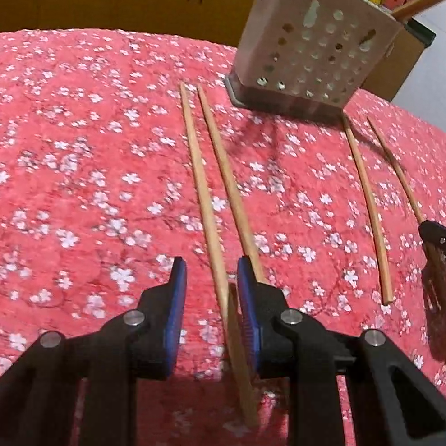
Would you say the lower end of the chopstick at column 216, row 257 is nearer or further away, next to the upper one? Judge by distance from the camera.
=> nearer
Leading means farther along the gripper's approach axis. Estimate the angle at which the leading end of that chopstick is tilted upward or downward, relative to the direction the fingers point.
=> up by 41°
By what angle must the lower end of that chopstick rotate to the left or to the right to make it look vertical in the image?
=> turn it left by 12°
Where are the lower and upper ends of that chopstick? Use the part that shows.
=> column 252, row 428 and column 181, row 82
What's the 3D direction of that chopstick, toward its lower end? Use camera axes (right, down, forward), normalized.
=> x=0.20, y=0.86, z=-0.46
